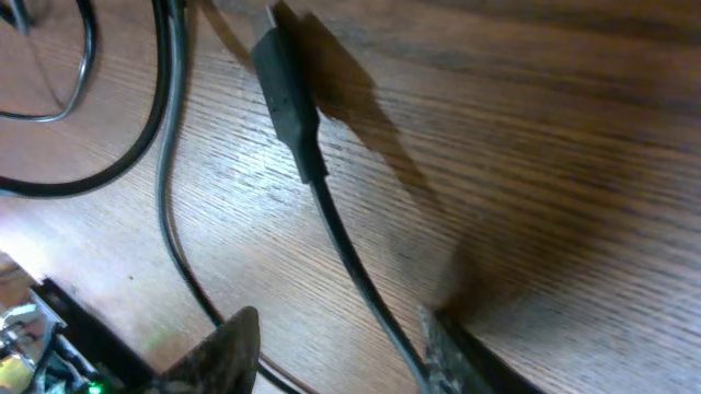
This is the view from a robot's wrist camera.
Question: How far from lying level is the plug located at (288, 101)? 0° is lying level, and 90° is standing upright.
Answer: 10 degrees

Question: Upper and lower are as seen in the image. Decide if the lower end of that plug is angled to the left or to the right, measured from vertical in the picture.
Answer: right

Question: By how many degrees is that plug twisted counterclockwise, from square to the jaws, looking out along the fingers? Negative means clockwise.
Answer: 17

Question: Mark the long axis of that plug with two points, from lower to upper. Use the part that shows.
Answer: (313, 183) and (260, 9)

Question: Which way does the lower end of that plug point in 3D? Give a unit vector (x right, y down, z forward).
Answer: x=0.28, y=0.95, z=0.11

